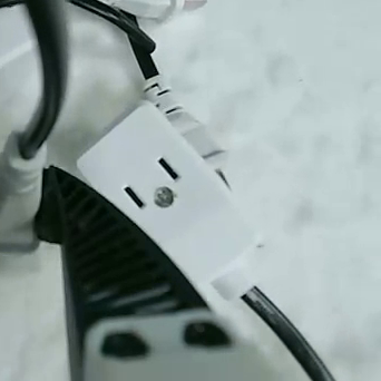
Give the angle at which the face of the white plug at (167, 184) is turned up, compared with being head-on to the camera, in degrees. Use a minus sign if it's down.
1
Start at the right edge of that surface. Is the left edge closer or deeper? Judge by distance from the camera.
Closer
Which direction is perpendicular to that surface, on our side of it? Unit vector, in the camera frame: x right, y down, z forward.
[0.20, -0.01, -0.98]
